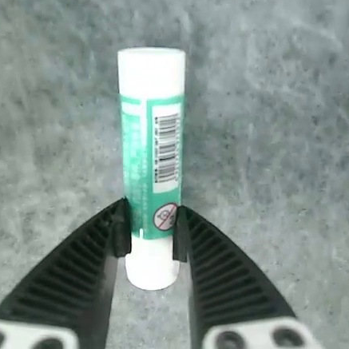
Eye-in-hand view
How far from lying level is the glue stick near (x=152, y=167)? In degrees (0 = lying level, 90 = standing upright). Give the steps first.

Ends: lower (x=150, y=289); upper (x=154, y=47)
Axis, upper to lower (right, down, forward): [-0.04, 0.89, 0.46]
Up: [0.01, 0.40, -0.92]
Result: 4°

